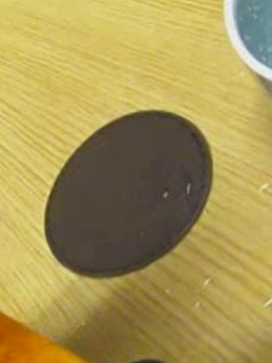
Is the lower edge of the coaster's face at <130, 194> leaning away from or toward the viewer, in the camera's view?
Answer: Toward
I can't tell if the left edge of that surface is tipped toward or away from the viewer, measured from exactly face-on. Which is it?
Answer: Away
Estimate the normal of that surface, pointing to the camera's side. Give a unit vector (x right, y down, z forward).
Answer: x=-0.43, y=-0.34, z=-0.83
